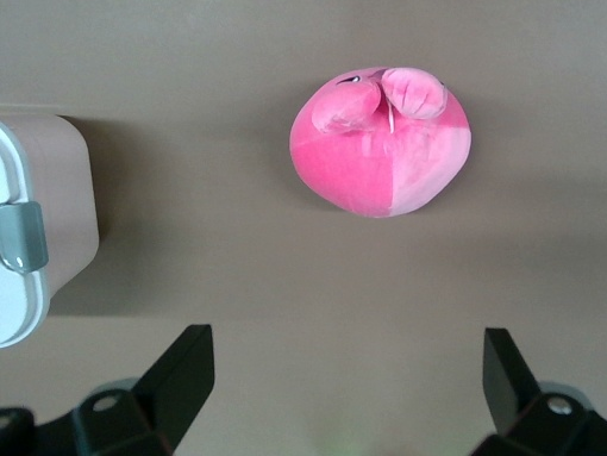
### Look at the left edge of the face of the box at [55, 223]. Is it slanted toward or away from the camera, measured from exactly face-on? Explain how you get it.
Normal (right, down, forward): x=1.00, y=-0.04, z=0.00
Result: toward

